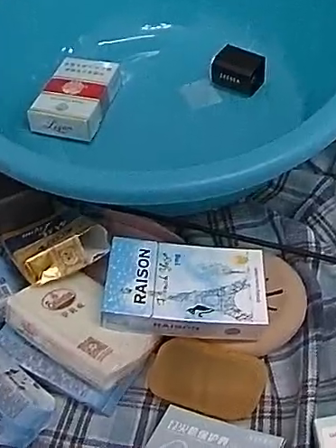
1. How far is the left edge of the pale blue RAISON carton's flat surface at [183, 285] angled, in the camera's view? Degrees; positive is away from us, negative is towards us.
-8
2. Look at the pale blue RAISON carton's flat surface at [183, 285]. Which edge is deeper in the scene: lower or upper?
The upper edge
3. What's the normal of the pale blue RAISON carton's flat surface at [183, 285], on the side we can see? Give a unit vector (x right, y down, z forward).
[0.10, -0.62, -0.78]
